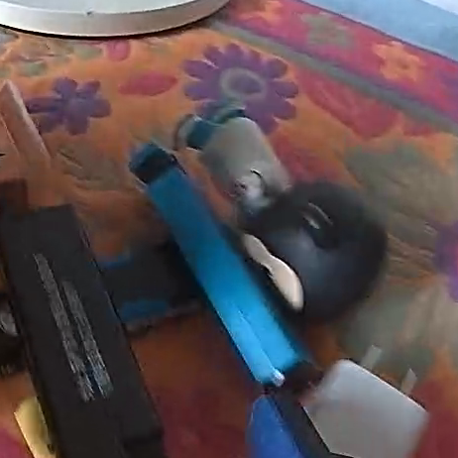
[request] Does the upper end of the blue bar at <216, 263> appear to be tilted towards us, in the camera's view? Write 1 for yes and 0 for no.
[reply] 0
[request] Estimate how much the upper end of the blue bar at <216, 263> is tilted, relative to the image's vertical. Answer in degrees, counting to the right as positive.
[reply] -33
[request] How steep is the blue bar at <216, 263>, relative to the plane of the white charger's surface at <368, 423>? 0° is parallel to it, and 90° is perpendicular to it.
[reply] 2 degrees
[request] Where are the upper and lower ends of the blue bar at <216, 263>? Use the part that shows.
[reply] <139, 148> and <290, 380>
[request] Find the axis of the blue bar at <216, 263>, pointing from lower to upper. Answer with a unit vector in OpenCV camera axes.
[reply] [-0.51, -0.72, 0.47]
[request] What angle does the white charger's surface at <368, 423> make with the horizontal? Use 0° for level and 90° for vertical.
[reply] 2 degrees
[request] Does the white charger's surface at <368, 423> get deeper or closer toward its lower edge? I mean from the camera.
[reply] closer
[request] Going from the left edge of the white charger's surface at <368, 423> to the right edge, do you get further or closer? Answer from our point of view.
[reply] further
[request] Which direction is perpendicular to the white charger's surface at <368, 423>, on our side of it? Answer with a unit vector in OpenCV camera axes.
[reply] [0.20, -0.59, -0.78]
